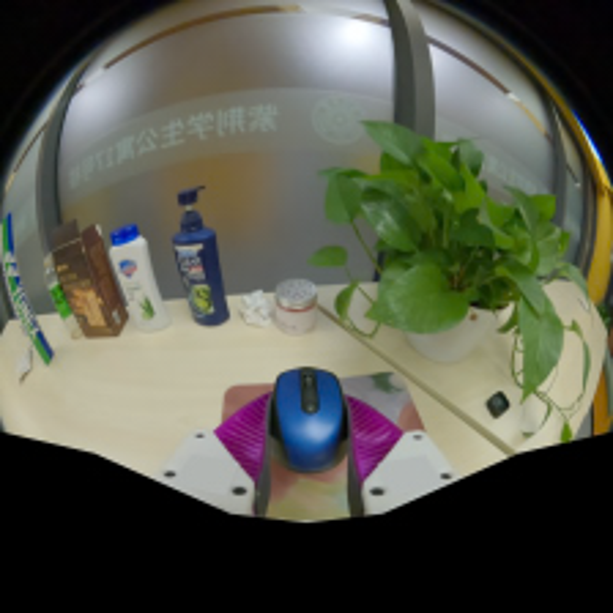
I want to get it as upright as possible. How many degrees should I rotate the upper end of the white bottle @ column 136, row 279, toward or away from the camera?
Turn it 1° toward the camera
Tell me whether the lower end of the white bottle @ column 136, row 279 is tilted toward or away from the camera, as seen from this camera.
Away
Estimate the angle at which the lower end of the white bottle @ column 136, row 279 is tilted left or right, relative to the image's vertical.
17° right
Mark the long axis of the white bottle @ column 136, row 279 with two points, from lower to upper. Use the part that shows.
column 156, row 331 and column 123, row 226
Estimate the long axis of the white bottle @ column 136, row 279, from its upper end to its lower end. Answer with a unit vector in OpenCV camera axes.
x=-0.02, y=0.82, z=0.57
